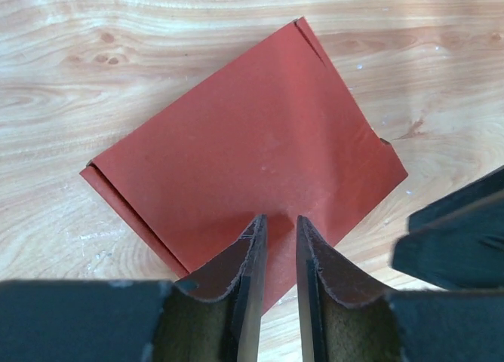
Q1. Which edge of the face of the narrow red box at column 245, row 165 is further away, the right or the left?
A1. The right edge

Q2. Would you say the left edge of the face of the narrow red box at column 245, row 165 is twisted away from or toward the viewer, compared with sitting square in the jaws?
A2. Toward the viewer

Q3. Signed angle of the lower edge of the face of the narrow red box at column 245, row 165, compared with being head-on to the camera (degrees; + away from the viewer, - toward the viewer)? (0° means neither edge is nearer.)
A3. -4

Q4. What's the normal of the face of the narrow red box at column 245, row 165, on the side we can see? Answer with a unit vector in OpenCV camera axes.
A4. (0.21, -0.03, -0.98)

